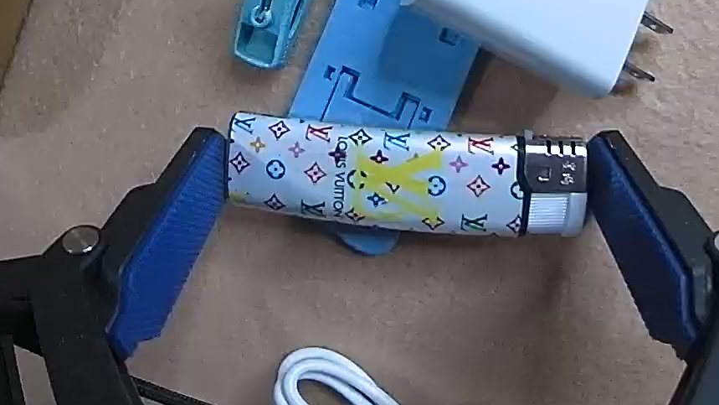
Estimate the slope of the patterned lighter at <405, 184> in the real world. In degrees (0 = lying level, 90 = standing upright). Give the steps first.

Ends: right <588, 196>; left <223, 155>
Axis, left to right (right, down, forward): (0.98, 0.13, -0.13)
Up: (-0.20, 0.14, -0.97)
Result: 3°

